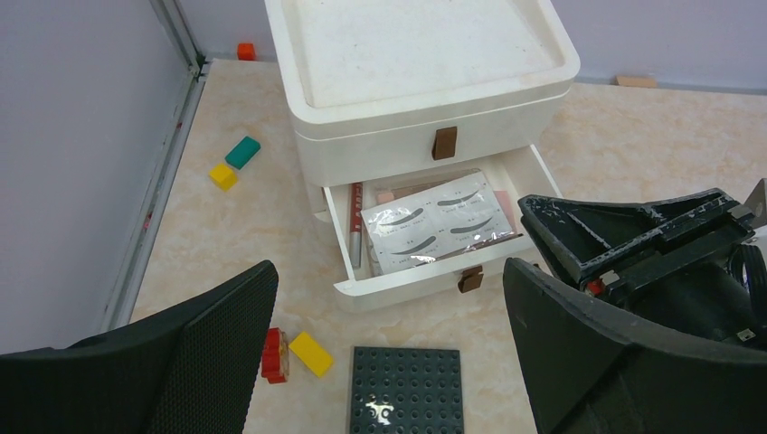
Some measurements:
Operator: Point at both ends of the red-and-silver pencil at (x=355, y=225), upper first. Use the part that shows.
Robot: (x=356, y=183) and (x=355, y=268)
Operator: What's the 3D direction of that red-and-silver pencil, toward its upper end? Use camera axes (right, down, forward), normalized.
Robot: [-0.01, -0.91, 0.42]
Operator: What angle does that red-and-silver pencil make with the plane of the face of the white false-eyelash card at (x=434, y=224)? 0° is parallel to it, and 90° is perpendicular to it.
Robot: 2 deg
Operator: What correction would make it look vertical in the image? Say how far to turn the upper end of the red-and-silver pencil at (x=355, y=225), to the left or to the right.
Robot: Turn it 1 deg to the left
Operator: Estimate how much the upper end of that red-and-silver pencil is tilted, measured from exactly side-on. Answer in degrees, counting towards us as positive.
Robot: -24
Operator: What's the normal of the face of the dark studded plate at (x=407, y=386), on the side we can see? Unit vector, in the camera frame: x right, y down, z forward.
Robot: [0.06, -0.46, -0.88]
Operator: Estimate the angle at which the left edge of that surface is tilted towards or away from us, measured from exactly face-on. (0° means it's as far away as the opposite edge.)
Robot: 6 deg towards us
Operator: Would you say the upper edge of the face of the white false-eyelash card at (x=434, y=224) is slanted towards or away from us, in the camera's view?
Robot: Away from us
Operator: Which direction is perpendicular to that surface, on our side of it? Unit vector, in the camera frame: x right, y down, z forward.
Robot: [-0.02, -0.39, -0.92]
